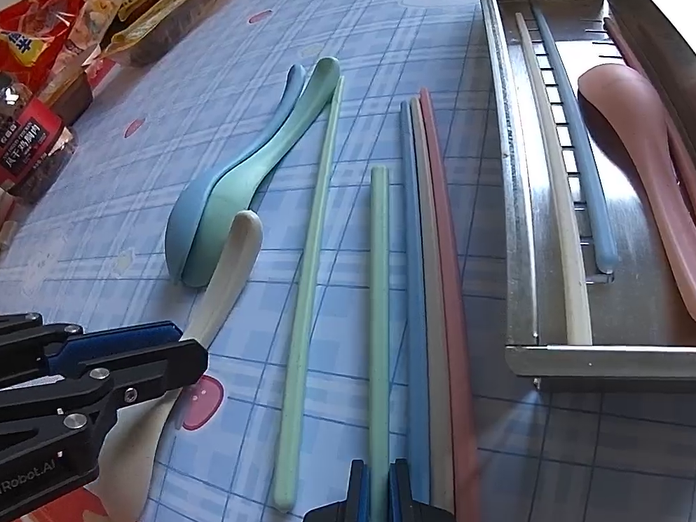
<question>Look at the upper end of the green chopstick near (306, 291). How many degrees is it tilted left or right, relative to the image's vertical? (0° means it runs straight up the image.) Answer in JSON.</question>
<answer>{"direction": "right", "degrees": 8}</answer>
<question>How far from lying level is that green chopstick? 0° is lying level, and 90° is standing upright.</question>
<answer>0°</answer>
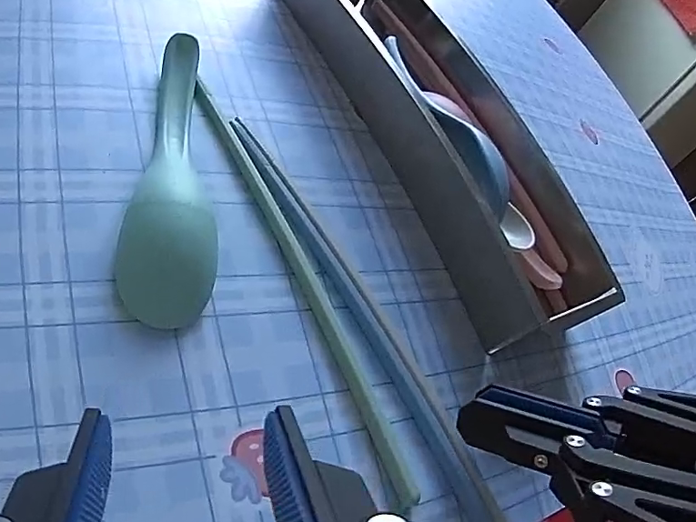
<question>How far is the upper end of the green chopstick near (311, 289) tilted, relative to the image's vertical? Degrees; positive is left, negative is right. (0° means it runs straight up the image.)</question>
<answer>27</answer>
